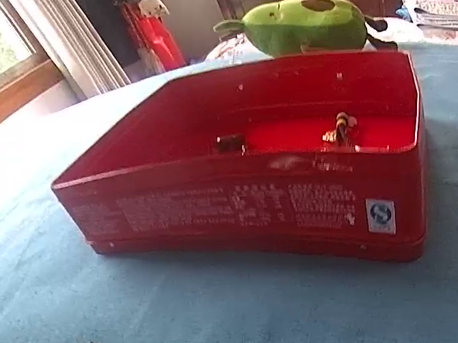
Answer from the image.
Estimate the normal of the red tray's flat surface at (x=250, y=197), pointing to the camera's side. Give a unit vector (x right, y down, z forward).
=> x=-0.34, y=0.49, z=-0.80
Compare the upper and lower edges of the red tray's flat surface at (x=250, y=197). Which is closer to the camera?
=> upper
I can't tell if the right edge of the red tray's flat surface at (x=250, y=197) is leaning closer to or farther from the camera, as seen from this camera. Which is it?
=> closer
